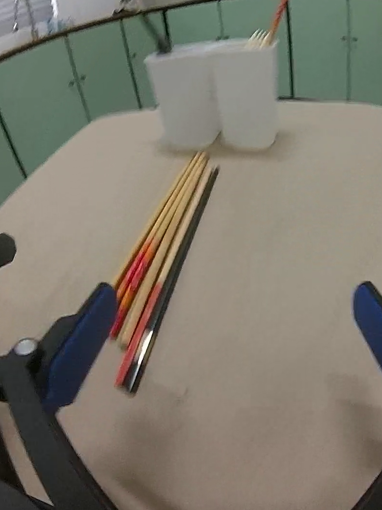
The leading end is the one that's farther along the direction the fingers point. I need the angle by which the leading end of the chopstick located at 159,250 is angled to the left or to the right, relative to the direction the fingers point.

10° to the right.

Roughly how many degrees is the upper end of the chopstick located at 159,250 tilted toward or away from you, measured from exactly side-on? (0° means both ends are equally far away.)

42° away from me.

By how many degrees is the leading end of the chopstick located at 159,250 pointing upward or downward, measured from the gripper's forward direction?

24° upward.

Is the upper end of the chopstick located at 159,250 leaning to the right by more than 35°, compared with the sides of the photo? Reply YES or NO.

NO

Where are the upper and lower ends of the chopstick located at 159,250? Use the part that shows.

204,157 and 118,345

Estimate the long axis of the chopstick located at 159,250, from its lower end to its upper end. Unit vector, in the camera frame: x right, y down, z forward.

(0.27, -0.74, 0.62)

